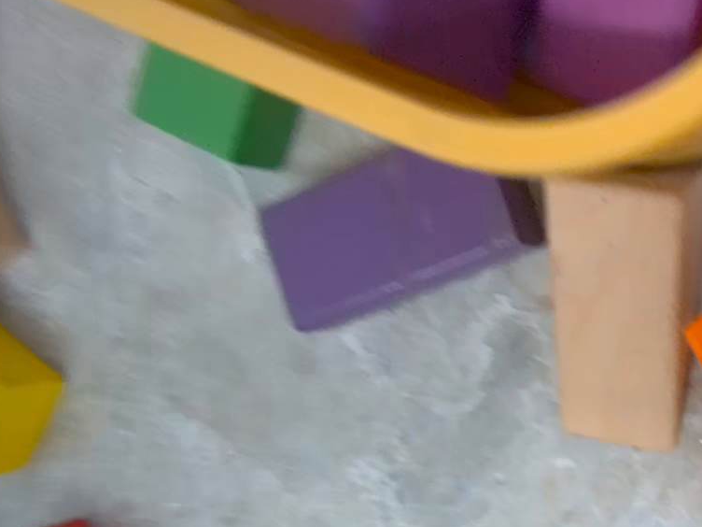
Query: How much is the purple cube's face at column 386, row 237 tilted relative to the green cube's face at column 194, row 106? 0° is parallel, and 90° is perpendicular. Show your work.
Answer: Normal (right, down, forward): [-0.66, 0.05, -0.75]
Other normal: [-0.63, 0.14, -0.76]
Result: 5°.
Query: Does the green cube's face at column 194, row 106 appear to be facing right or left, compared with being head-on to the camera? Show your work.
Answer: Normal (right, down, forward): [-0.63, 0.14, -0.76]
Result: Left.
